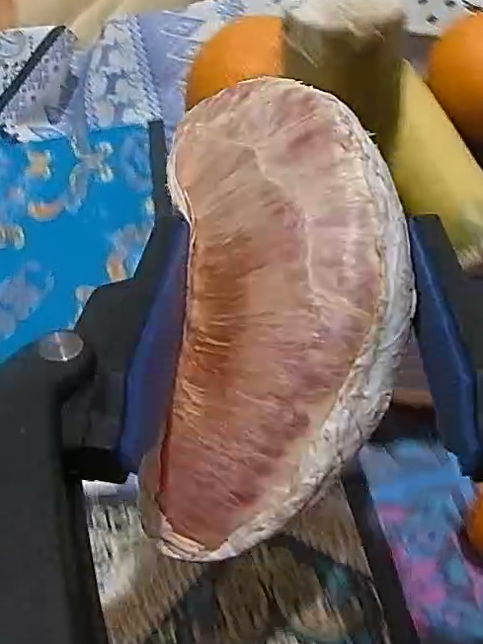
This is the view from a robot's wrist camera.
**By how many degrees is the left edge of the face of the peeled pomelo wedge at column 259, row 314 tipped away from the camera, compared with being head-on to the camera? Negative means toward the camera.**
27

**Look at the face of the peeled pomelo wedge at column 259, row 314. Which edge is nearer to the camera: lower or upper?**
lower

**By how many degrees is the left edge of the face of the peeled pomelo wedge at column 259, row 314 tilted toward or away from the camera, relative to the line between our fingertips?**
away by 23°

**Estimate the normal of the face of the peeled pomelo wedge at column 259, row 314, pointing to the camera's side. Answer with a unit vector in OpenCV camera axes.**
x=-0.46, y=-0.19, z=-0.86

